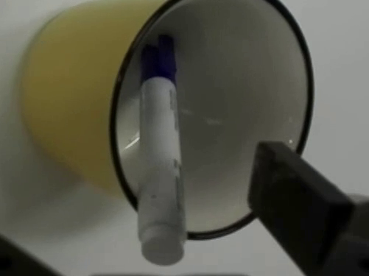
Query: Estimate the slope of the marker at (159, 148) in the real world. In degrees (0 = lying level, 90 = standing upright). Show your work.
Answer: Ends: upper (156, 36); lower (161, 264)
Axis, lower to upper (right, down, forward): (-0.04, -0.63, 0.78)
Up: (0.66, 0.19, -0.73)
Result: 45 deg
